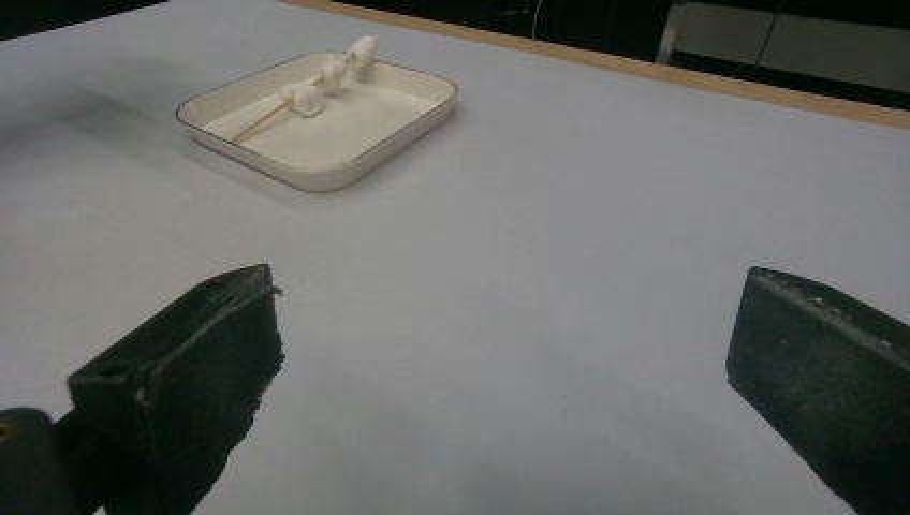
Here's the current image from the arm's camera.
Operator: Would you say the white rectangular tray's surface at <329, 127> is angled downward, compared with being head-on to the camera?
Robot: no
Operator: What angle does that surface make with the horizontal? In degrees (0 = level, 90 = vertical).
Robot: 0°
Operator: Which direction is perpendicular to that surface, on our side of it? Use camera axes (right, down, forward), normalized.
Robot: (0.00, -0.73, -0.68)
